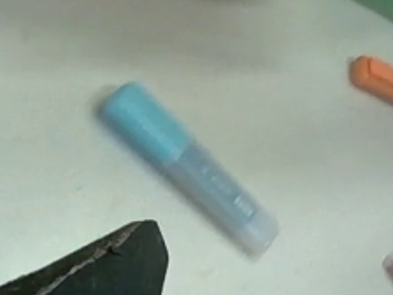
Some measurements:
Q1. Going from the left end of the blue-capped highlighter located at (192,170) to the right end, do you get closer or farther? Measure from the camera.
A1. Farther.

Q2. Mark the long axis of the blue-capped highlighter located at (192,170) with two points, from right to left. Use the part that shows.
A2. (269,244) and (112,93)

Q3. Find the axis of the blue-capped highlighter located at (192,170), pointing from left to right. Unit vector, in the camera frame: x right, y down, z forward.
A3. x=0.69, y=0.70, z=0.20

